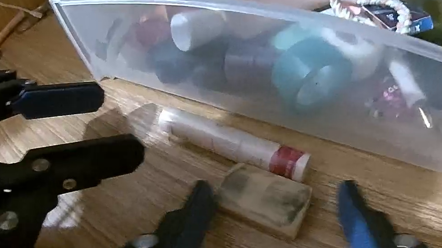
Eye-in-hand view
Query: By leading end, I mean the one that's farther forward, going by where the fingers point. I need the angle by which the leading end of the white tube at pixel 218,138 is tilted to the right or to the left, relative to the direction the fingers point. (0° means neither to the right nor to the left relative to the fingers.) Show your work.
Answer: Ends: left 130,106; right 308,168
Axis, right to left (right, down, forward): (-0.83, -0.26, 0.50)
Fingers: (0.18, -0.27, 0.95)
Result: To the left by 66°
